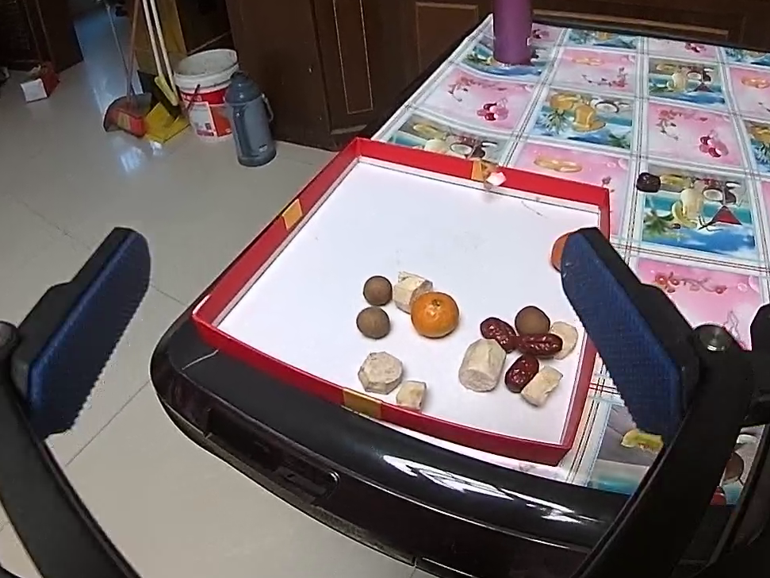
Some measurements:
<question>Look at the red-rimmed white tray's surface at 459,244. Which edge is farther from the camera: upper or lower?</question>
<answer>upper</answer>
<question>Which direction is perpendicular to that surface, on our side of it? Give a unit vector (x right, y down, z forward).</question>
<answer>(-0.02, -0.65, -0.76)</answer>
